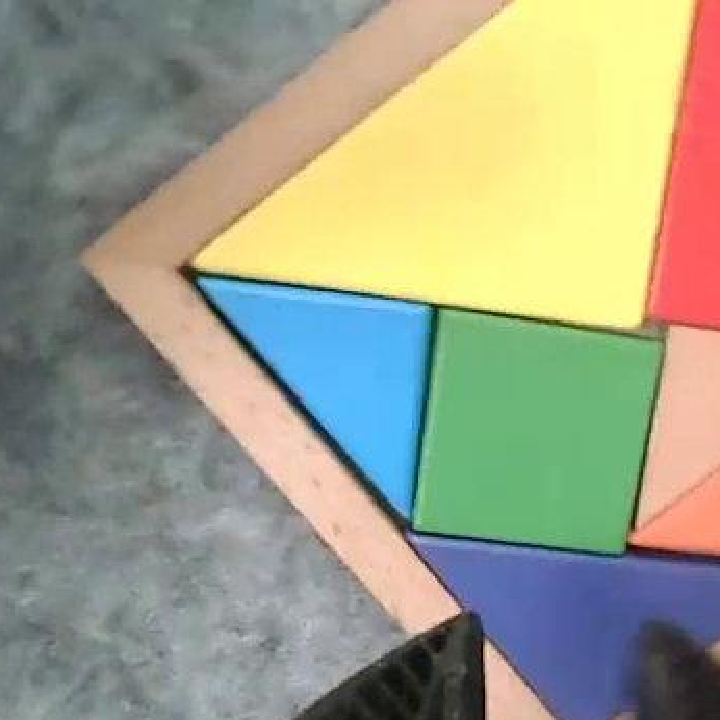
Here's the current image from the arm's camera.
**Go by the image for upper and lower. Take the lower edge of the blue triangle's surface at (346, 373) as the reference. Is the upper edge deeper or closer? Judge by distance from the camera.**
Closer.

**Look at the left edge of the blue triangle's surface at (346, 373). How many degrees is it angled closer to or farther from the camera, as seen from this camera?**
Farther from the camera by 6°.

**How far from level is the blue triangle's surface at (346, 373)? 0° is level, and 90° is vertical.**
4°.

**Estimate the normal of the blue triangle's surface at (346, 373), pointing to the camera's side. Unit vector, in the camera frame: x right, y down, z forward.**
(-0.09, 0.16, -0.98)

